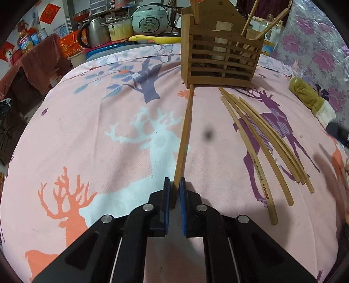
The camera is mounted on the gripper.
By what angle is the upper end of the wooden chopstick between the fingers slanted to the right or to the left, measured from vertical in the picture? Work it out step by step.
Ends: upper (x=193, y=84); lower (x=171, y=209)
Result: to the right by 10 degrees
